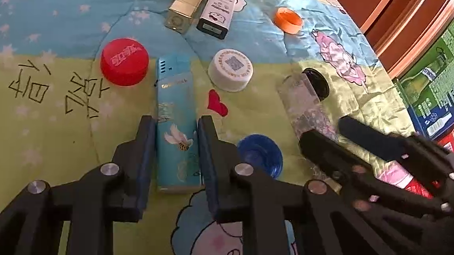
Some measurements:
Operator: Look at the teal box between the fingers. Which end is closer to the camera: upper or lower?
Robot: The lower end.
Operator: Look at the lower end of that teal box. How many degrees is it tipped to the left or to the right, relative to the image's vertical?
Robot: To the right by 2 deg.
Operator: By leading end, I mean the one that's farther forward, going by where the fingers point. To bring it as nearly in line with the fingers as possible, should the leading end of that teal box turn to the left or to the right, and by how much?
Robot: Turn it to the right by 2 deg.
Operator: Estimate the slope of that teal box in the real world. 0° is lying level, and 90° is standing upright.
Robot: 1 deg.
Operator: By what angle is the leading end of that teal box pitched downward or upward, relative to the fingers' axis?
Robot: Upward by 33 deg.
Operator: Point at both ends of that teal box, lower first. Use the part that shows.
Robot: <178, 192> and <173, 55>
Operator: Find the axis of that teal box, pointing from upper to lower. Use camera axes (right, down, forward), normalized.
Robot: (0.14, 0.90, -0.42)
